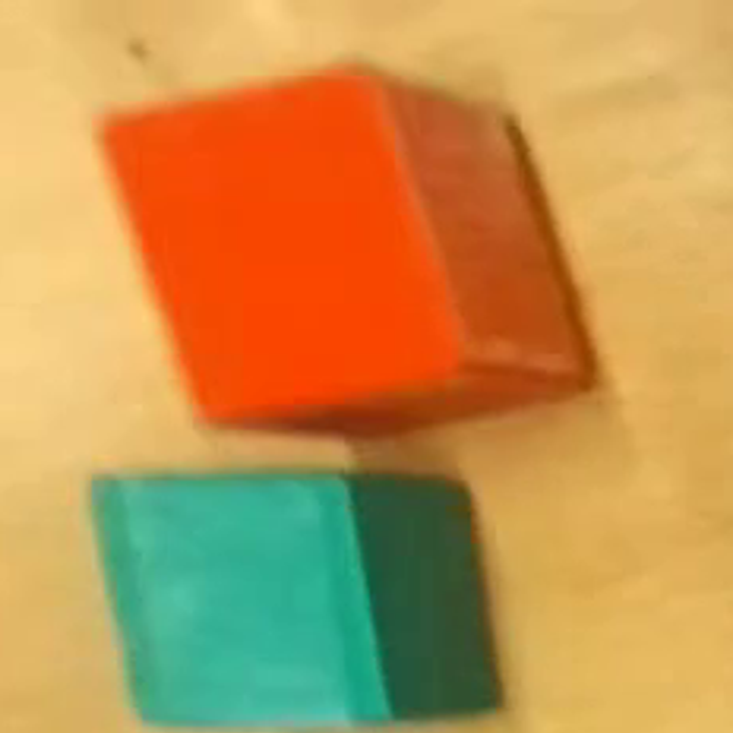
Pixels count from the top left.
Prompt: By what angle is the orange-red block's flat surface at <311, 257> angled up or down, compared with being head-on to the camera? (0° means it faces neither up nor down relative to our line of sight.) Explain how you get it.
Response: Normal (right, down, forward): x=-0.56, y=-0.03, z=-0.83
Result: 5 degrees up

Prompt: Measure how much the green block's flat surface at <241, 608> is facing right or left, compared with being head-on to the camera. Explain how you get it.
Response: Normal (right, down, forward): x=-0.57, y=-0.03, z=-0.82
Result: 37 degrees left

